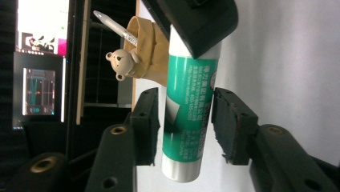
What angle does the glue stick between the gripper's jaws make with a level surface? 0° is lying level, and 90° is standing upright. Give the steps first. Ends: upper (196, 27); lower (179, 182)
Axis, lower to upper (right, down, forward): x=0.07, y=-0.93, z=-0.35
Up: x=-0.88, y=-0.07, z=-0.48
Result: 10 degrees
